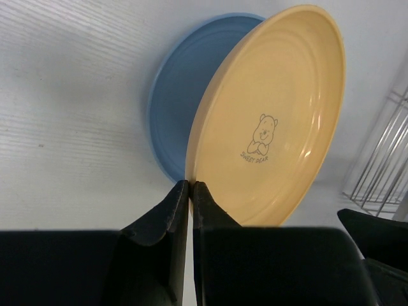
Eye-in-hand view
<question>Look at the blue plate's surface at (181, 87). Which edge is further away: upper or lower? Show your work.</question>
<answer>Normal (right, down, forward): x=0.45, y=0.37, z=-0.81
Result: The lower edge</answer>
